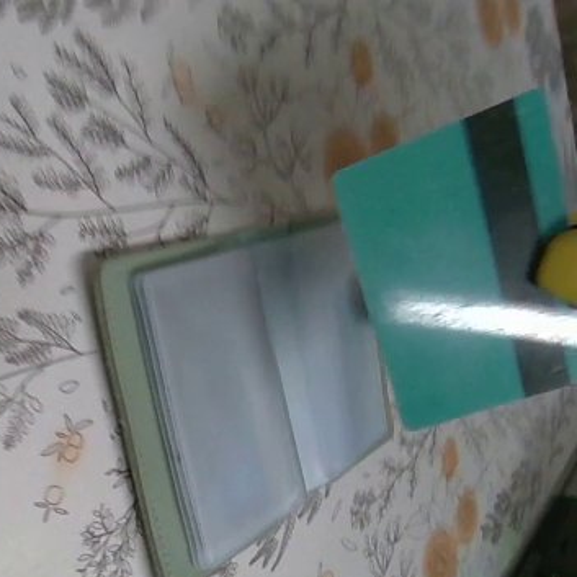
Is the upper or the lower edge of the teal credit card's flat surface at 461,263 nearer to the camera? upper
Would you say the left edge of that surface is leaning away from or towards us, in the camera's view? towards
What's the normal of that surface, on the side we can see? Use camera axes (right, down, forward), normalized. (0.15, 0.26, -0.95)
